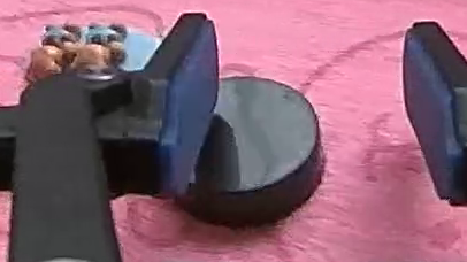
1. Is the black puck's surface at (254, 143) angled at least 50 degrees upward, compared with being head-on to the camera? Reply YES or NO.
NO
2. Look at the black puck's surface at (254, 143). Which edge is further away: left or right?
left
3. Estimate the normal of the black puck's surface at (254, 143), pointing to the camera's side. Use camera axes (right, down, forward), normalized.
[-0.13, -0.64, -0.75]
